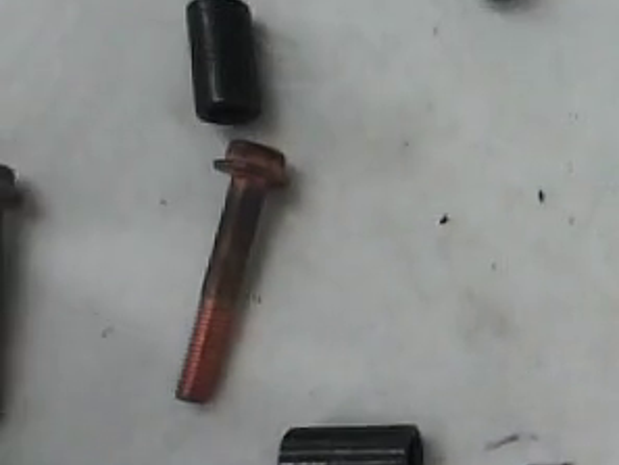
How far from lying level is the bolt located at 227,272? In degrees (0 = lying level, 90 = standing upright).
2°
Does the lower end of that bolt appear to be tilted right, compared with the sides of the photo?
no
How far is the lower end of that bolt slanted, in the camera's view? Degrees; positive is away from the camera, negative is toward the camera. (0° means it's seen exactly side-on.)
-2
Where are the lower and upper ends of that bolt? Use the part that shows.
193,403 and 259,145
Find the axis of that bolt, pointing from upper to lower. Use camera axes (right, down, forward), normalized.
[-0.23, 0.97, -0.09]
